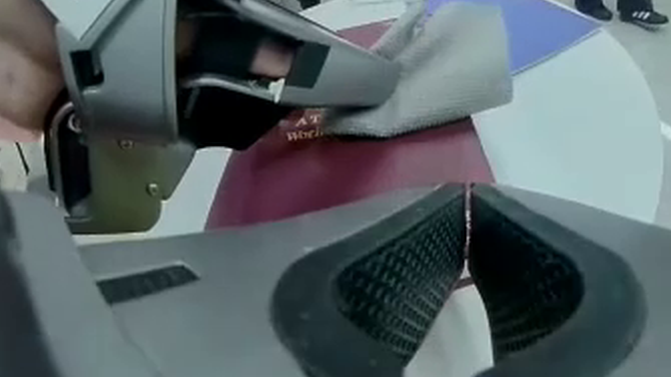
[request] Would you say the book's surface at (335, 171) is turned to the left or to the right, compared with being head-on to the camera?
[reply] left
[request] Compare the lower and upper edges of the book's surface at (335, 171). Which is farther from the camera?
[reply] upper
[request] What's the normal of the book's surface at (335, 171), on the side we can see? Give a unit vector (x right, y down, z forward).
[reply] (-0.36, -0.53, -0.77)
